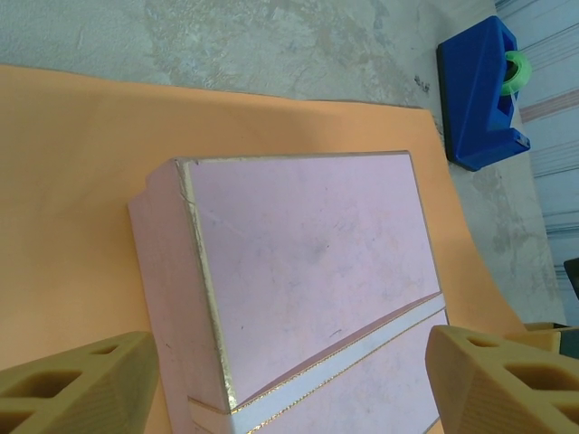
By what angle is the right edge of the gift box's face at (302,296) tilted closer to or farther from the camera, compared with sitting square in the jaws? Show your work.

Normal (right, down, forward): (0.63, -0.16, -0.76)
Line between the fingertips: (1.00, 0.01, 0.00)
Result: 39 degrees farther from the camera.

